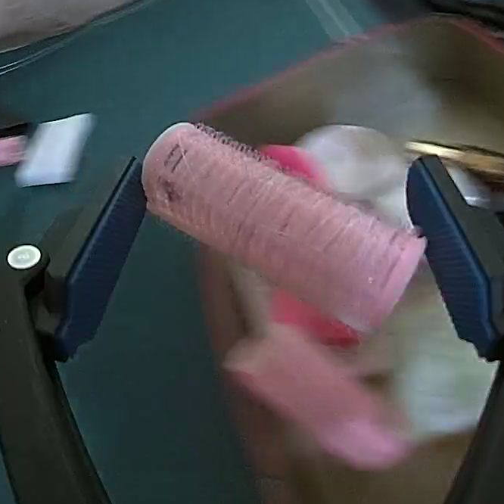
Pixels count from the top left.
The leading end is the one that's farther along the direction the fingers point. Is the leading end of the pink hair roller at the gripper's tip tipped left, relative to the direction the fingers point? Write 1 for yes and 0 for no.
1
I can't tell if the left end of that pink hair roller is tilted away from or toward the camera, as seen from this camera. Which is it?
Away
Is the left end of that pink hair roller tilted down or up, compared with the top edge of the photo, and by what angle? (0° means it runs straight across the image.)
30° up
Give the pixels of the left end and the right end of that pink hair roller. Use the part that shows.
x=150, y=147 and x=402, y=293
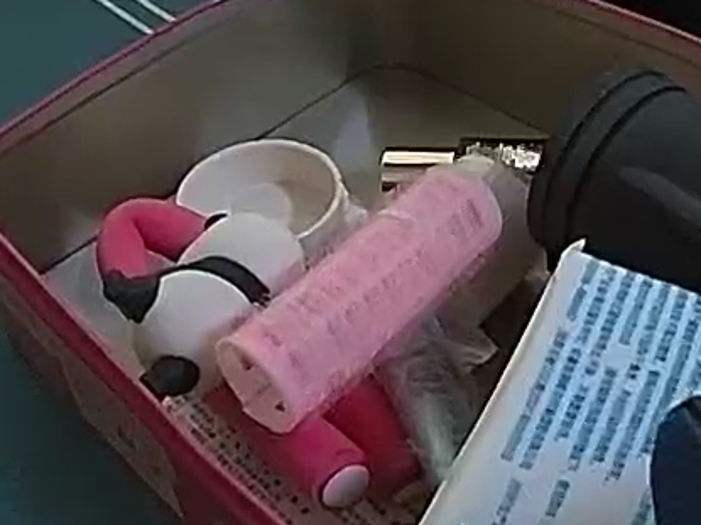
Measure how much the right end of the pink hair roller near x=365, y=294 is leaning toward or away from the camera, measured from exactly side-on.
29° away
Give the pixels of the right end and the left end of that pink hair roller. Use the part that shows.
x=489, y=179 and x=238, y=405
